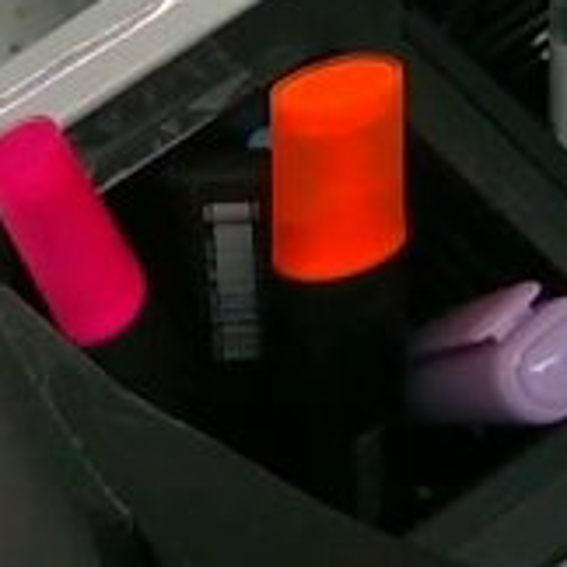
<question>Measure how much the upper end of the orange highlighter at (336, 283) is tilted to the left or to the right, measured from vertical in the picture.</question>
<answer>To the right by 4°.</answer>
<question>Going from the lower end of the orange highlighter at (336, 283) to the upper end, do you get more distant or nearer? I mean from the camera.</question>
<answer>Nearer.</answer>
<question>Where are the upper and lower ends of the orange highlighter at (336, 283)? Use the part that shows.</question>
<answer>(352, 56) and (319, 516)</answer>
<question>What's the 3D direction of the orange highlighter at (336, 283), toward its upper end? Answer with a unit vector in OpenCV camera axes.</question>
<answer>[0.06, -0.85, -0.52]</answer>
